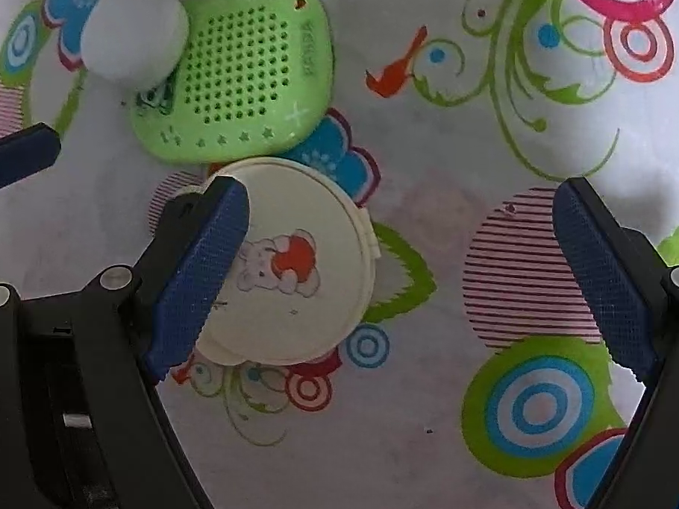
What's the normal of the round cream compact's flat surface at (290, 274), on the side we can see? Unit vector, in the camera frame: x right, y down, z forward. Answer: [-0.28, 0.05, -0.96]
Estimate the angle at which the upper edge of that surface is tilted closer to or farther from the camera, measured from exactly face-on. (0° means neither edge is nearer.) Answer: Closer by 5°.
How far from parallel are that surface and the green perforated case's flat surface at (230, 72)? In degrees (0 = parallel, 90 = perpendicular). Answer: 1°.
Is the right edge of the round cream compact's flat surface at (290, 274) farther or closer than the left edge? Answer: Closer.
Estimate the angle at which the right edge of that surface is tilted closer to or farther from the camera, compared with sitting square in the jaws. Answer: Closer by 9°.
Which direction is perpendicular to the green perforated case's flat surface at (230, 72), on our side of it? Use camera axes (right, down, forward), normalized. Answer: [-0.28, 0.02, -0.96]
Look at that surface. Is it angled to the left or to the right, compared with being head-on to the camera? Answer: Left.
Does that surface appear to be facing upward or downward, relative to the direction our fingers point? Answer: Up.
